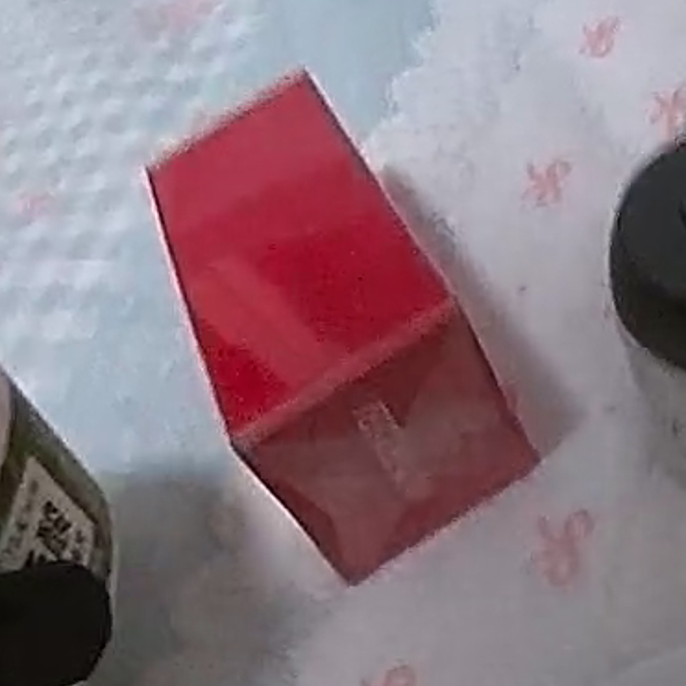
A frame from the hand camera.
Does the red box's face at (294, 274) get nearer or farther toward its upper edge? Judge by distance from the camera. Farther.
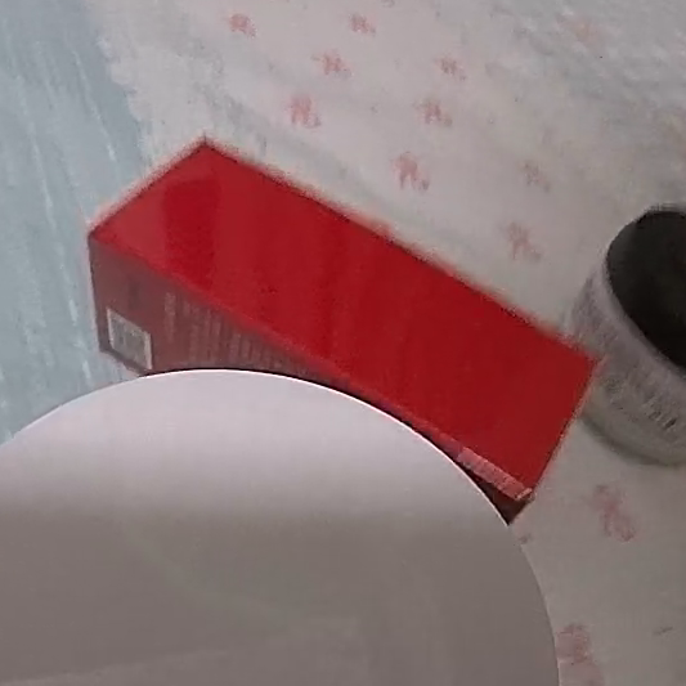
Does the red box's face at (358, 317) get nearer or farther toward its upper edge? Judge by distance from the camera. Farther.
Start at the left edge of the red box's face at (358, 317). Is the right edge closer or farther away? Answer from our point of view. Farther away.
